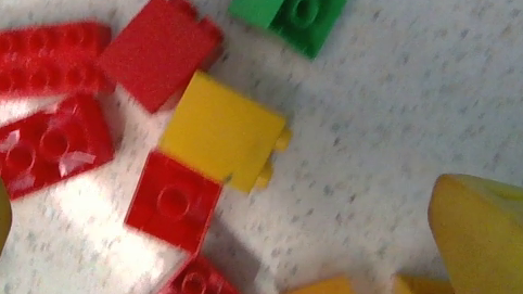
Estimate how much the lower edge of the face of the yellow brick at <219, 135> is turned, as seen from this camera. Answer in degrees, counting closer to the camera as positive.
-5
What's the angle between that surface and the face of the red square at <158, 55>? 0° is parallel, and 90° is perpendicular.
2°
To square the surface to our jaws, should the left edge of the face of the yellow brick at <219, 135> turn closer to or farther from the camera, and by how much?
turn it closer to the camera by 7°
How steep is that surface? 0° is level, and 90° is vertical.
1°
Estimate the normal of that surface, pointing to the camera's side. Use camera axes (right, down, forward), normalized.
x=-0.02, y=0.12, z=-0.99
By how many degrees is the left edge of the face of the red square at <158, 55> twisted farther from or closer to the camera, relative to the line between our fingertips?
farther by 7°
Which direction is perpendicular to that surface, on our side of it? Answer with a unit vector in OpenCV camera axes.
x=-0.03, y=0.14, z=-0.99
